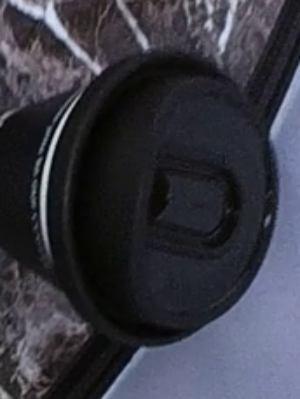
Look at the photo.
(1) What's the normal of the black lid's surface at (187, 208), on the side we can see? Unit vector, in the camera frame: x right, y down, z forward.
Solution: [0.62, 0.09, -0.78]
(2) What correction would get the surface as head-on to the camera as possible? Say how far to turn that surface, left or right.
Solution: turn it 42 degrees left
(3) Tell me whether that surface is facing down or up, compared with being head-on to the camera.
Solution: down
